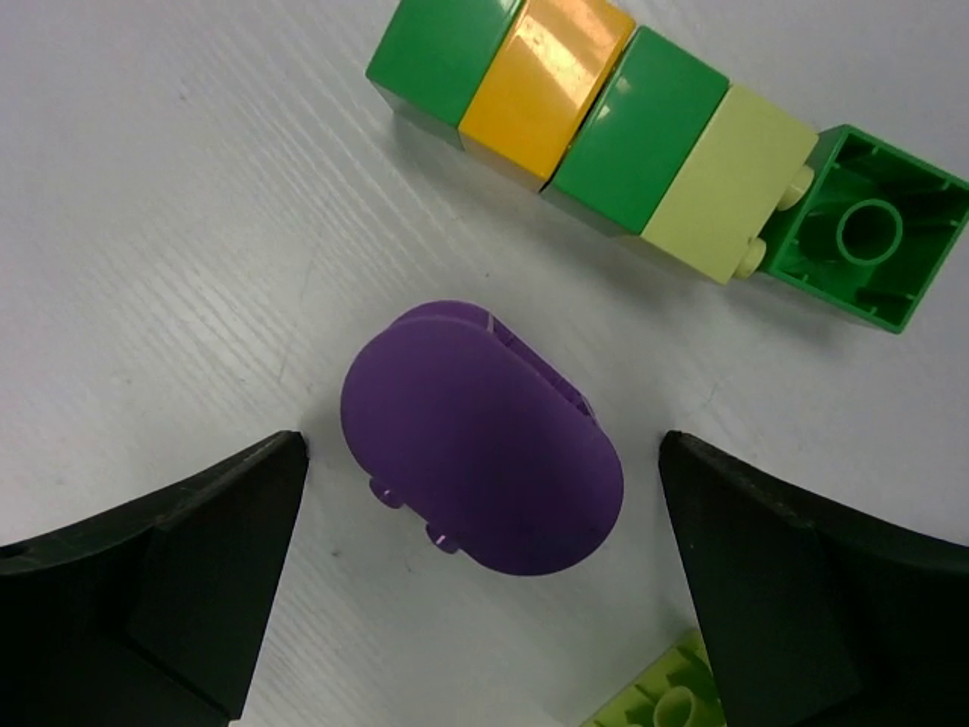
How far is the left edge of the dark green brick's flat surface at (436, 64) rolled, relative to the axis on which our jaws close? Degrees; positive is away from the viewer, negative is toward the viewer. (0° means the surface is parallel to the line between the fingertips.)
1
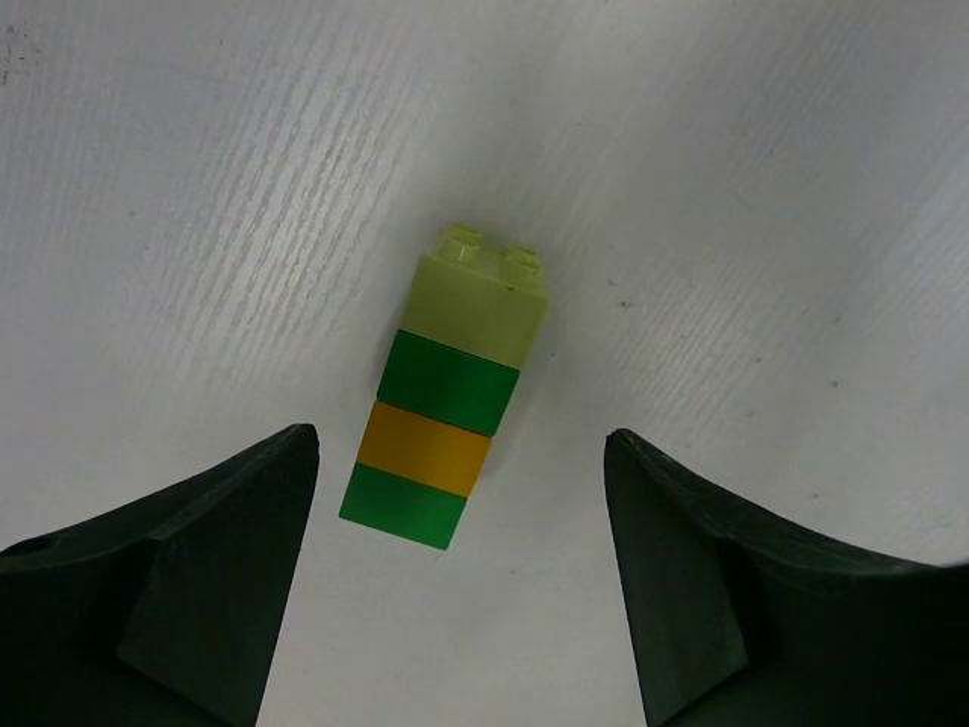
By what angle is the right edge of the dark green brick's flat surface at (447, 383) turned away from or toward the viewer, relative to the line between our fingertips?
Toward the viewer by 2 deg.
